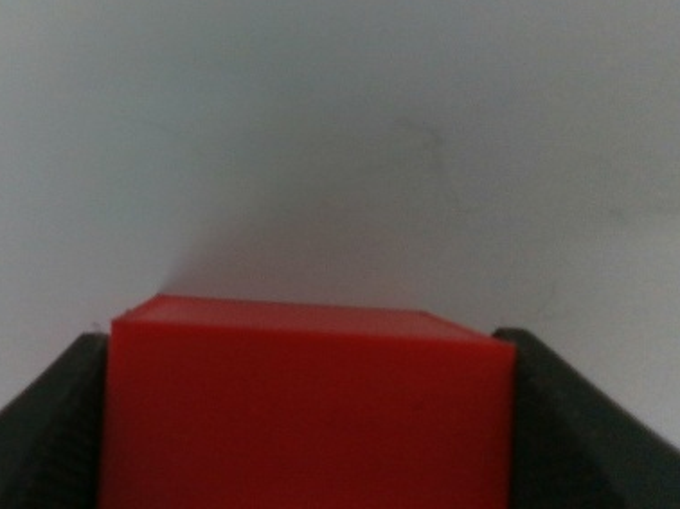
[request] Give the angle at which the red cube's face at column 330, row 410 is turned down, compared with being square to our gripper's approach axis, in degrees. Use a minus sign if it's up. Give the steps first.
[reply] Normal (right, down, forward): x=0.18, y=0.02, z=-0.98
Fingers: x=-0.10, y=-0.43, z=0.90
Result: -24
